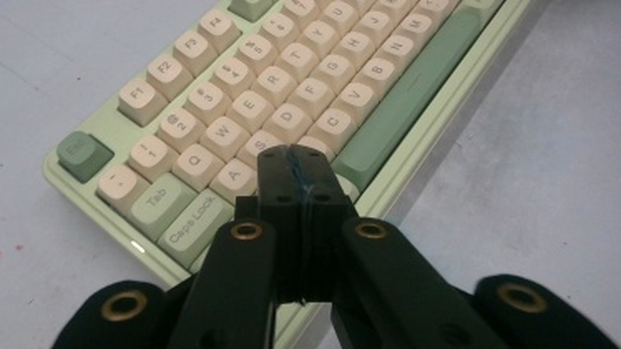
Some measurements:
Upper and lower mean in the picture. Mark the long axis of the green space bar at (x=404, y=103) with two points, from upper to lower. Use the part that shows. (x=478, y=11) and (x=344, y=179)
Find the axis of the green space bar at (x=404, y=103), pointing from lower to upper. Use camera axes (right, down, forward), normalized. [0.59, -0.70, 0.40]
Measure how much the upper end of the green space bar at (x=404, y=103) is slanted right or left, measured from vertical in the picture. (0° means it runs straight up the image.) 39 degrees right
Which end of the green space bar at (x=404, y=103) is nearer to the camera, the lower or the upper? the lower end
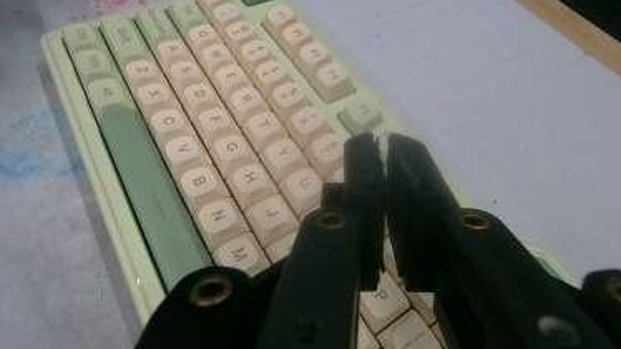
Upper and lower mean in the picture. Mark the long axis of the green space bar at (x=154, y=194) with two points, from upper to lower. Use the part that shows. (x=116, y=106) and (x=190, y=279)
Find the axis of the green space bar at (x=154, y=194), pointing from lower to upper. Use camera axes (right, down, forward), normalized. [-0.51, -0.74, 0.43]
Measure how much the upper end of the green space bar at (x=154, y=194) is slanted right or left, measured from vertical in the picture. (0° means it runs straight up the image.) 23 degrees left
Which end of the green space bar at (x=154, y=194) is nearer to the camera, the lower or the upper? the lower end
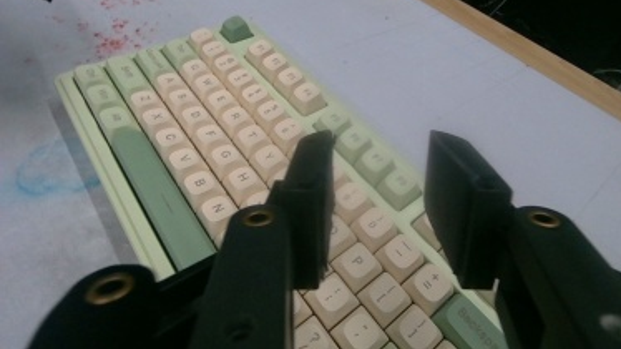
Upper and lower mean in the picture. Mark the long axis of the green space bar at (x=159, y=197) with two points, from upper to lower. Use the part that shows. (x=119, y=129) and (x=198, y=262)
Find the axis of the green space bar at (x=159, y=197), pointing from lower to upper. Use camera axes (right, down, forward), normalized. [-0.59, -0.65, 0.48]
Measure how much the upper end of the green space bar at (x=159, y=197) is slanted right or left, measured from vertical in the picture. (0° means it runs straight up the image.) 30 degrees left
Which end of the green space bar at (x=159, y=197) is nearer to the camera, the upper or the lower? the lower end
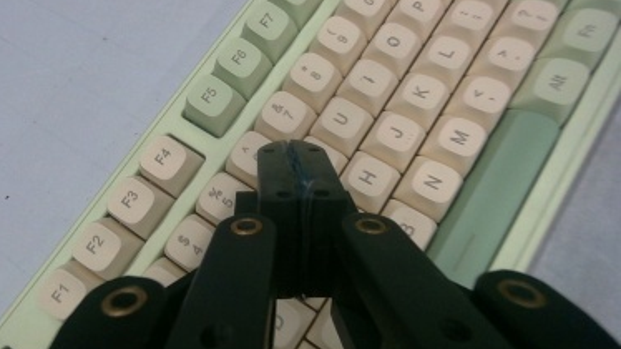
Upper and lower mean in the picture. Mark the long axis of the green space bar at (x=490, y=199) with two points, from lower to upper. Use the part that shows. (x=447, y=277) and (x=538, y=113)
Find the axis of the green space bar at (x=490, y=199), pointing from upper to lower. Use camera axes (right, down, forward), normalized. [-0.54, 0.80, -0.27]
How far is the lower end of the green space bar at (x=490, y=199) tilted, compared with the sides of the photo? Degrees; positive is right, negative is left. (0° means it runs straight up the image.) -29
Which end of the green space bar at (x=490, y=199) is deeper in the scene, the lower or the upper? the upper end
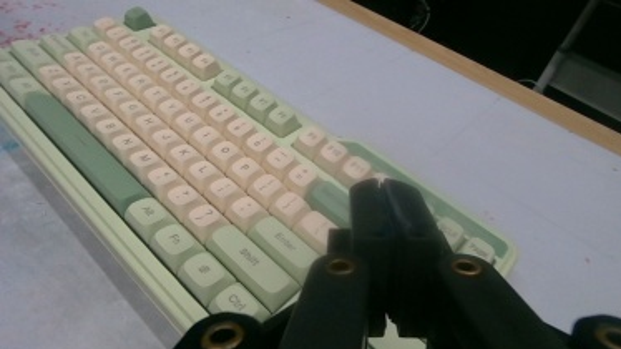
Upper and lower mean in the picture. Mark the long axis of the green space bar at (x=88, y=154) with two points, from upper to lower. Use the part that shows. (x=30, y=94) and (x=136, y=205)
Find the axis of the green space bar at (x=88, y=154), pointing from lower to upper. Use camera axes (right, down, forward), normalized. [-0.71, -0.53, 0.47]
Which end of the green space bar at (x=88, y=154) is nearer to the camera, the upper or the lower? the lower end
